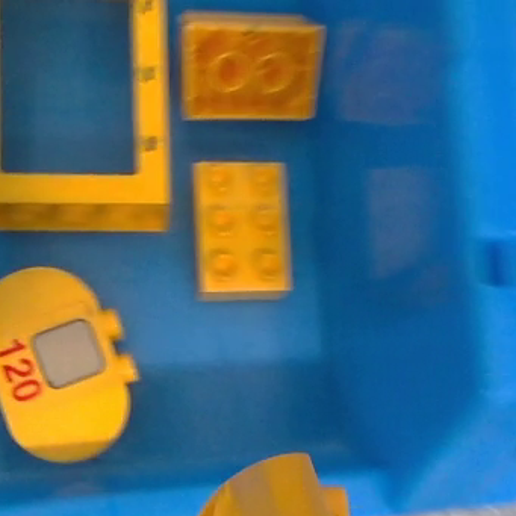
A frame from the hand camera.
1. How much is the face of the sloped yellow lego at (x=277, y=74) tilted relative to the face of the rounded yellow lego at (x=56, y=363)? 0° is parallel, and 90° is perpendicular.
40 deg.
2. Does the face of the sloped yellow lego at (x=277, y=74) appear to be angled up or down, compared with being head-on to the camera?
Down.
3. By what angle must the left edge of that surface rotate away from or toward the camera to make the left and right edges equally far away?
Turn it 10 deg away from the camera.
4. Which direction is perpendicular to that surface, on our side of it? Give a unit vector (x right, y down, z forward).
[0.15, 0.44, -0.88]
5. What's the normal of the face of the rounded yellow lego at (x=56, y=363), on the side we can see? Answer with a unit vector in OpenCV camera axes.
[0.20, -0.23, -0.95]
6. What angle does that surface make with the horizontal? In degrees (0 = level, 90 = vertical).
2 deg.
